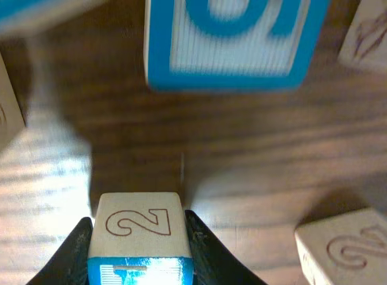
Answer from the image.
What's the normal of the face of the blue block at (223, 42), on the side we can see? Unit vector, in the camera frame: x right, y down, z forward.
(0.23, 0.46, -0.86)
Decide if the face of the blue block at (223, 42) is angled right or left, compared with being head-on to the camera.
right
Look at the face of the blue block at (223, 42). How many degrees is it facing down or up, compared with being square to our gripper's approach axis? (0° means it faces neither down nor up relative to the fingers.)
down by 3 deg
